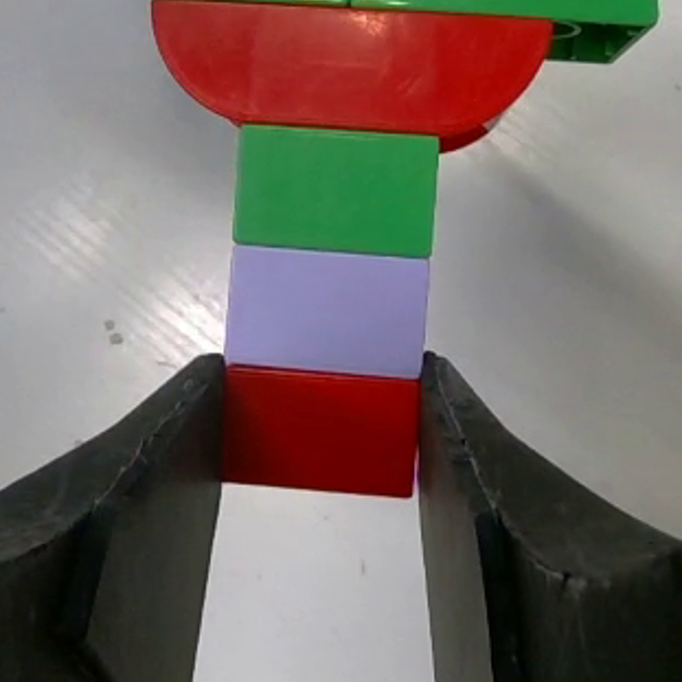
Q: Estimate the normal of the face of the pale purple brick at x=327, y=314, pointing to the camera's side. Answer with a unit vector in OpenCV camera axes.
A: x=-0.09, y=0.14, z=-0.99
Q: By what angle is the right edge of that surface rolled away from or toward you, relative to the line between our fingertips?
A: Toward by 4°
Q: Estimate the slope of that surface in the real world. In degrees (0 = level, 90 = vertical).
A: 6°
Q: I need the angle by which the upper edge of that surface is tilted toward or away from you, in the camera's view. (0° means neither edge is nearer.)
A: Toward by 6°
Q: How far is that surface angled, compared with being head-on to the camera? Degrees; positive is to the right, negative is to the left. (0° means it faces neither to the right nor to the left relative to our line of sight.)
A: -6
